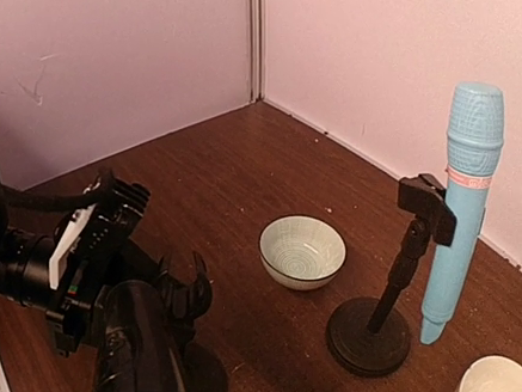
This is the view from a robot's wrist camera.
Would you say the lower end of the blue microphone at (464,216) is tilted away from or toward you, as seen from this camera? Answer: Away from me
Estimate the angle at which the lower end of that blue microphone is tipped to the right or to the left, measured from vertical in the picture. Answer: 11° to the left
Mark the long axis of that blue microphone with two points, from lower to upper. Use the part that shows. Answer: (429,345) and (479,83)
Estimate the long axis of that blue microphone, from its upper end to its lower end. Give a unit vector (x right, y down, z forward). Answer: x=0.07, y=0.88, z=0.46
